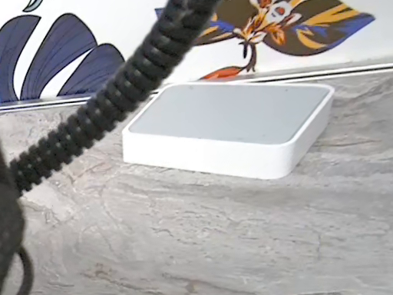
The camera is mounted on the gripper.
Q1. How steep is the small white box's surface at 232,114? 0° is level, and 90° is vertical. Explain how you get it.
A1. Normal (right, down, forward): (-0.04, -0.83, -0.55)
Up: (-0.02, -0.86, -0.51)
Result: 3°

